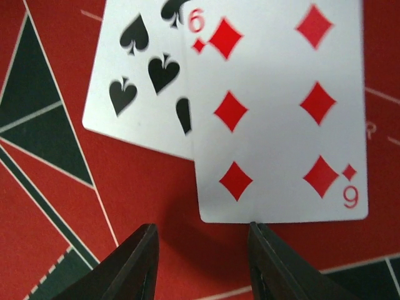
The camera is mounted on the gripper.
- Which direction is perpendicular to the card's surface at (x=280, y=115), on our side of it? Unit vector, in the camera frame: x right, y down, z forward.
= [-0.18, 0.08, -0.98]
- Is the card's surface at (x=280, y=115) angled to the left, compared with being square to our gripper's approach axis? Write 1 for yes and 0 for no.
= 1
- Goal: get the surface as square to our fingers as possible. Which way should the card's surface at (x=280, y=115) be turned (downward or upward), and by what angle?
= turn it down by 20 degrees
